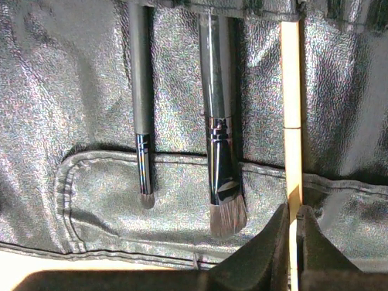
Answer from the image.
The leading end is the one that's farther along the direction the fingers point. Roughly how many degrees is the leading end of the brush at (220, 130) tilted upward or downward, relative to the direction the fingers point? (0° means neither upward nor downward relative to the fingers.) Upward by 70 deg.
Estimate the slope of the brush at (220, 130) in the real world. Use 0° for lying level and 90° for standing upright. 4 deg.
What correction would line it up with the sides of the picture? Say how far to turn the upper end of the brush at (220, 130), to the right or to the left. Turn it to the right by 4 deg.
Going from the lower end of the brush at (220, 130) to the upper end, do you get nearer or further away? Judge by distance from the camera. Nearer.
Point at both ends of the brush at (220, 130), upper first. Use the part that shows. (213, 15) and (227, 237)
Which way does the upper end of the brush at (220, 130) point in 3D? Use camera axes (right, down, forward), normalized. x=-0.09, y=-0.90, z=-0.43
